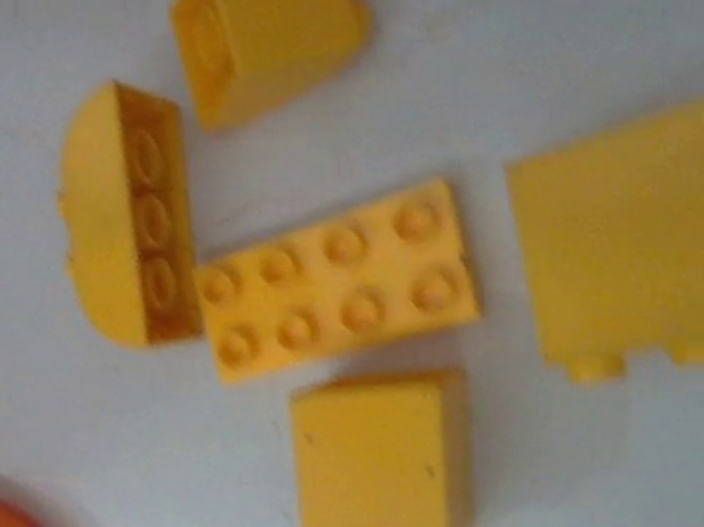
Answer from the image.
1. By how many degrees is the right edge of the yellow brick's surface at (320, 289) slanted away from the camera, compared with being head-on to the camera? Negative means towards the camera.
-17
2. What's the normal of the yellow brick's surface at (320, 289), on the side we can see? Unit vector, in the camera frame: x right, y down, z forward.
[-0.26, -0.03, -0.96]
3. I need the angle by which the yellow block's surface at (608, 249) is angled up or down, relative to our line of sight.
1 degree up
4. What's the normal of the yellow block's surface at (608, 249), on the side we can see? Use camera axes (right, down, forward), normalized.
[-0.28, -0.01, -0.96]
